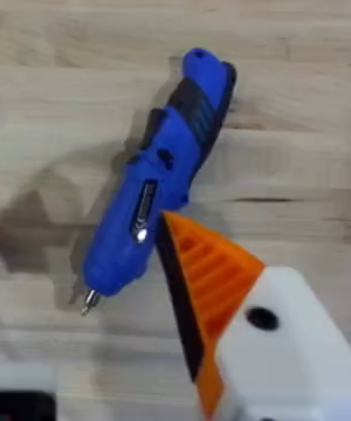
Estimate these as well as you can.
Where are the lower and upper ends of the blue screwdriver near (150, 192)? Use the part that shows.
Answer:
(83, 315) and (224, 57)
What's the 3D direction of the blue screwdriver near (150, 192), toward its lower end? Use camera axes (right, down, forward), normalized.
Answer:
x=-0.46, y=0.88, z=-0.13
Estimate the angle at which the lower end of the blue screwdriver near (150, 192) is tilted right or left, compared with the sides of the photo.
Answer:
29° left.
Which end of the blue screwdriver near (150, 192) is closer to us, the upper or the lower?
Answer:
Lower.
